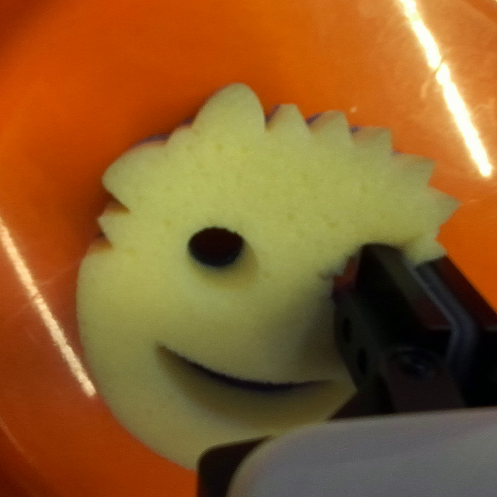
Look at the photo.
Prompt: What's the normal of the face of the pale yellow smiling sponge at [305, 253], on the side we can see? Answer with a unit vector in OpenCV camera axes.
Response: (0.04, 0.31, -0.95)

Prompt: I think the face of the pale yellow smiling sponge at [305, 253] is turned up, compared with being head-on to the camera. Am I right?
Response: no

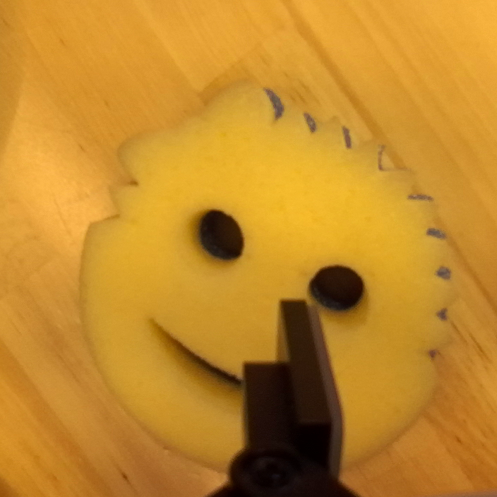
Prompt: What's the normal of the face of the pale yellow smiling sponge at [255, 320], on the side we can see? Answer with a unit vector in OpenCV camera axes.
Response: (-0.23, 0.13, -0.96)

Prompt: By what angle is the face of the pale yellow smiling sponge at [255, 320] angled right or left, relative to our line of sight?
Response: left by 13°

